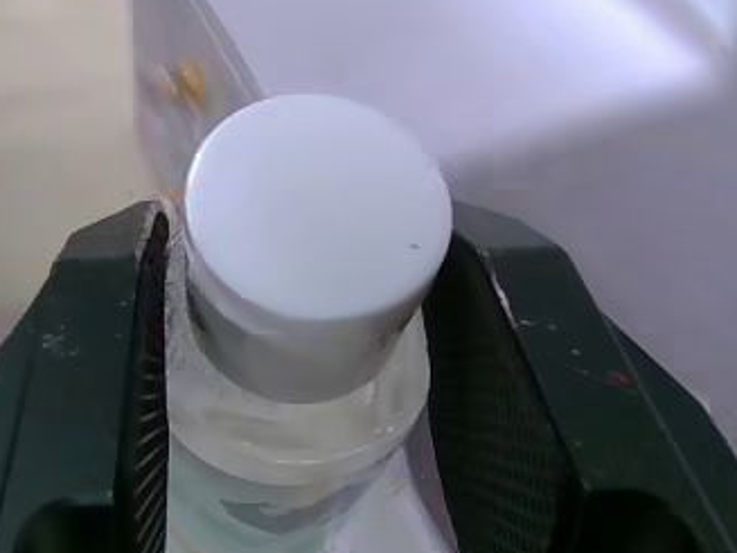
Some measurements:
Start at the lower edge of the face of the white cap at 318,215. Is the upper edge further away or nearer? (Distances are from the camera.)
further away
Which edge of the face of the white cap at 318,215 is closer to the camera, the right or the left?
the left edge
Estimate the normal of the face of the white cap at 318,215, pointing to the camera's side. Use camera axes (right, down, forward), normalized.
x=0.18, y=-0.51, z=-0.84
